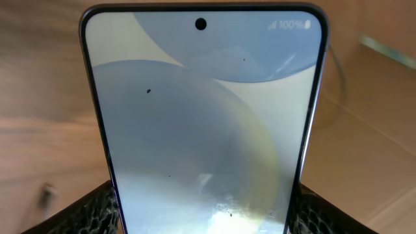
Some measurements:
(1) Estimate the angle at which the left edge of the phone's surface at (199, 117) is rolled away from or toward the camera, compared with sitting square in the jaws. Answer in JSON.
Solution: {"direction": "away", "degrees": 2}
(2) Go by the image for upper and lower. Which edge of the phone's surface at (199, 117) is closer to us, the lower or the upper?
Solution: Upper.
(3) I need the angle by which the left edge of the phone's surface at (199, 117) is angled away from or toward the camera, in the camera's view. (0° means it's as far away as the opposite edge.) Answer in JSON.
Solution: {"direction": "away", "degrees": 5}
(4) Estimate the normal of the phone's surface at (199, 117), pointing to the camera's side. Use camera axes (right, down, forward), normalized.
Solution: (-0.05, 0.36, -0.93)
